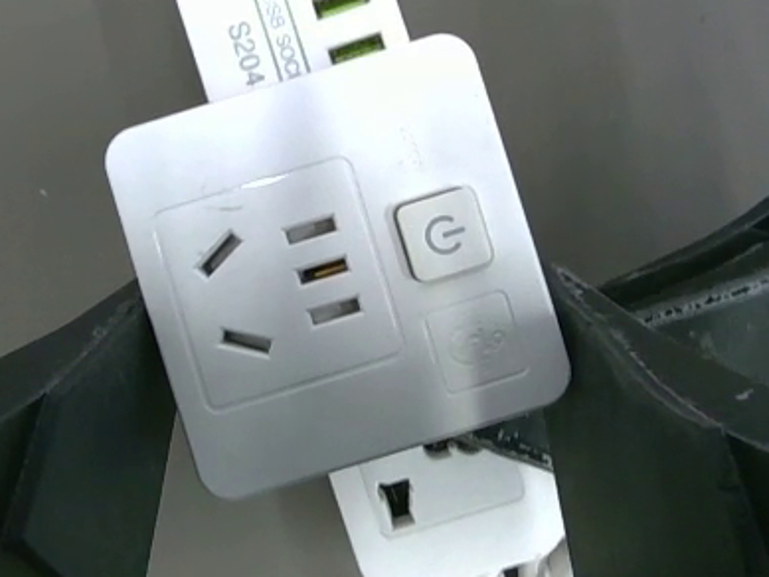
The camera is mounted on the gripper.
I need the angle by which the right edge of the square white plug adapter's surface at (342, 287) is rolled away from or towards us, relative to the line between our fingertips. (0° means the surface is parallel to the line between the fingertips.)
3° away from us
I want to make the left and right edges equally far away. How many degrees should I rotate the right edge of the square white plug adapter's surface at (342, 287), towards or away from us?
turn it 1° towards us
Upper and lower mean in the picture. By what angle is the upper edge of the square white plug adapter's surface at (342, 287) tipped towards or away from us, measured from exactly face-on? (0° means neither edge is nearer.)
1° towards us
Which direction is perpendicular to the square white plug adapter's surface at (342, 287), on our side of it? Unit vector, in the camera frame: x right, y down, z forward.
[0.07, 0.03, -1.00]
